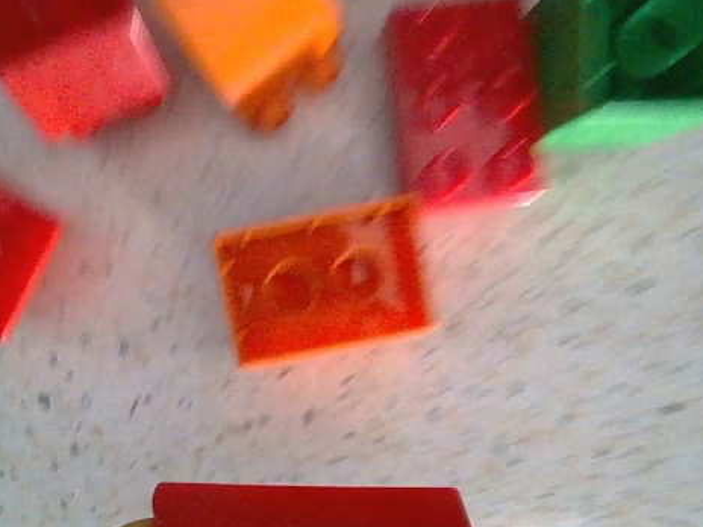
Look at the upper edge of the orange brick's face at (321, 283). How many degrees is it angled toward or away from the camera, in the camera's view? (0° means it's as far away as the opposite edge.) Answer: 0°.
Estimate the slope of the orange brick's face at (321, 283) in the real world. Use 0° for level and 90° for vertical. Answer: 3°.
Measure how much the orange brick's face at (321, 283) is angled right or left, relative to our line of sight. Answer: Right by 1°.
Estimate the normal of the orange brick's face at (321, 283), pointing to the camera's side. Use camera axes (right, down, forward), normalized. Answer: (0.06, -0.03, -1.00)
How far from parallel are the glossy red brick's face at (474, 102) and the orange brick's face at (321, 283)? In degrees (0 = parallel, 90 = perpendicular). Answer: 2°.
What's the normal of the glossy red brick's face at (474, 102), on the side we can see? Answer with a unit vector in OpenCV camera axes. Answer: (0.05, -0.01, -1.00)
